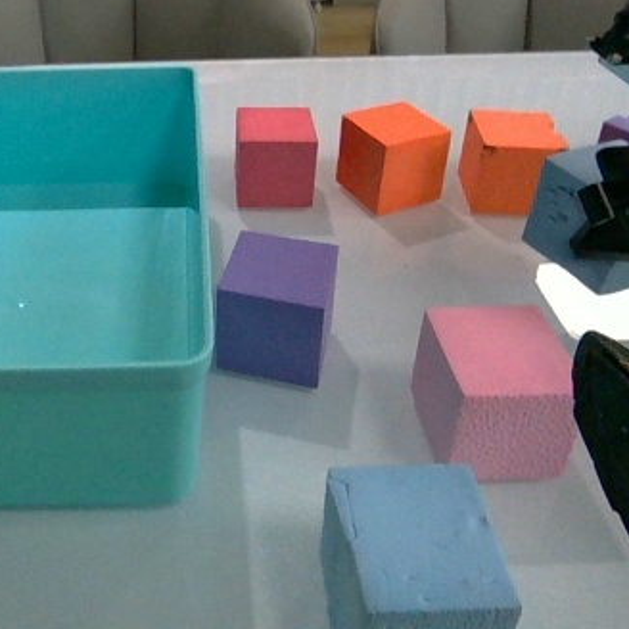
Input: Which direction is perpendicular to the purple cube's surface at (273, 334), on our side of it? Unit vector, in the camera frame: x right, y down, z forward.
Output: [-0.17, 0.65, -0.74]
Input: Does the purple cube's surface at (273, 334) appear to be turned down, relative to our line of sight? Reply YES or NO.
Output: YES
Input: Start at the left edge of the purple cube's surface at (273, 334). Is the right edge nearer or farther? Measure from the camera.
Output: Nearer
